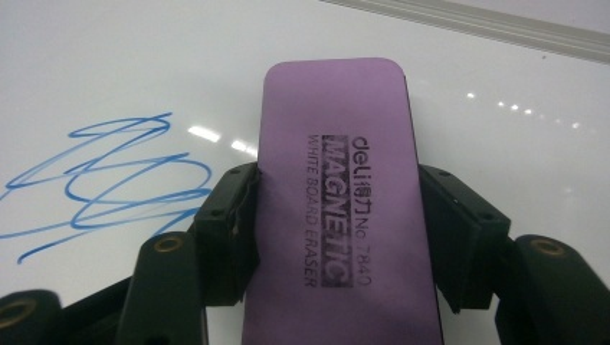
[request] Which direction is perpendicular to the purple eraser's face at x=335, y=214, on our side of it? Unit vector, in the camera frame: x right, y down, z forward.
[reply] [-0.08, -0.34, -0.94]
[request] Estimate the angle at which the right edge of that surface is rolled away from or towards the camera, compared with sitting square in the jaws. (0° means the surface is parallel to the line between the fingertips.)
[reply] 5° towards the camera.
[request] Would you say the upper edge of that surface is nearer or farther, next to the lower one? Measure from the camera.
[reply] Farther.
